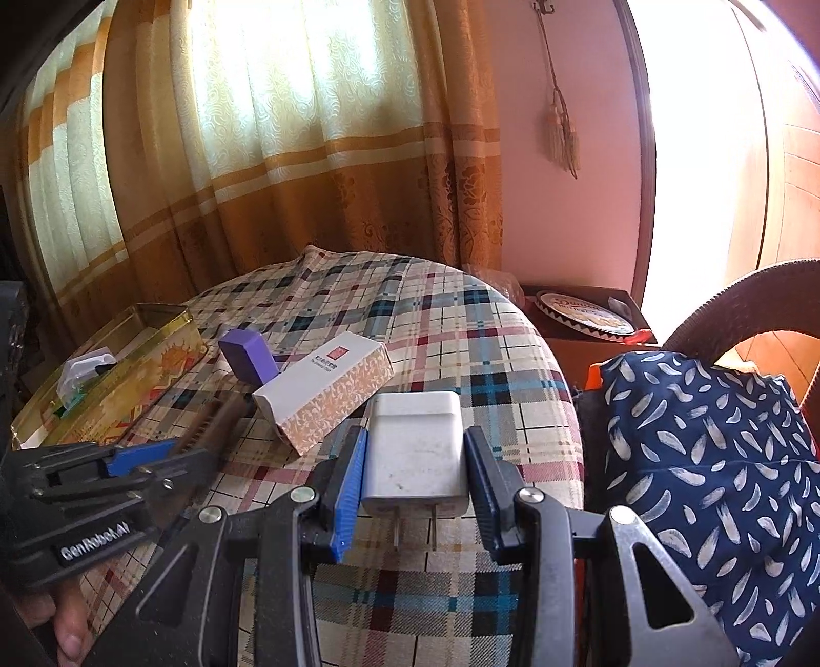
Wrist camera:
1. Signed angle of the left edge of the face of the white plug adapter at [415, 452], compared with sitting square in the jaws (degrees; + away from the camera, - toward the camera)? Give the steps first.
Normal (right, down, forward): [-0.04, -0.78, -0.62]
Line between the fingertips: [1.00, 0.00, -0.01]
Result: 2
